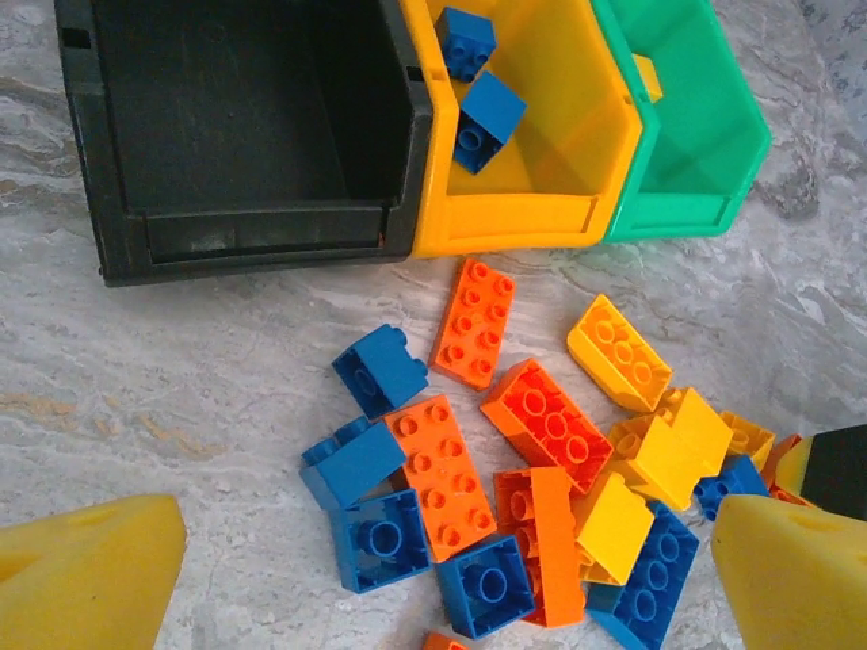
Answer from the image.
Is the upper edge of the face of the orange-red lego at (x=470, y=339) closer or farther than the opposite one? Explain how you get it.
Normal (right, down, forward): (0.41, -0.30, -0.86)
Result: farther
